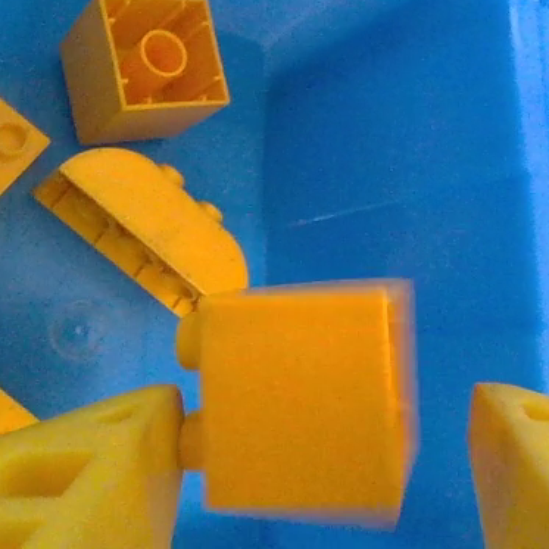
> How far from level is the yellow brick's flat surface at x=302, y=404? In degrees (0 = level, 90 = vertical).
46°
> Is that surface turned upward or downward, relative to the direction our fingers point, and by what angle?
31° upward
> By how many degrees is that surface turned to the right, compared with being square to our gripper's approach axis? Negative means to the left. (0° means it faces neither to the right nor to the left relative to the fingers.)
-9
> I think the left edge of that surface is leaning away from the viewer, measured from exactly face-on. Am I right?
yes
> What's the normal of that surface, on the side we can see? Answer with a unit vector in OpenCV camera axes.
[-0.21, 0.04, -0.98]
